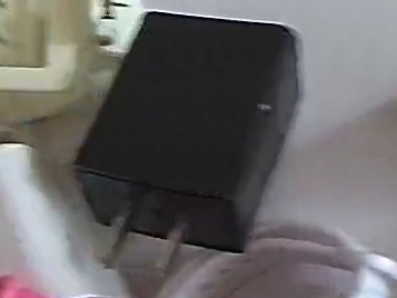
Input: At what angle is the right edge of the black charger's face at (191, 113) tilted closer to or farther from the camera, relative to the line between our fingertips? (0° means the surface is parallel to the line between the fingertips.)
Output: 8° closer to the camera.
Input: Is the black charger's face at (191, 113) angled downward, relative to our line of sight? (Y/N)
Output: N
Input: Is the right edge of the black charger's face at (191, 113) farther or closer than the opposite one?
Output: Closer.
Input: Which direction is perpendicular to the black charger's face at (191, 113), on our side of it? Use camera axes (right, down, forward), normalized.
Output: (-0.15, -0.54, -0.83)
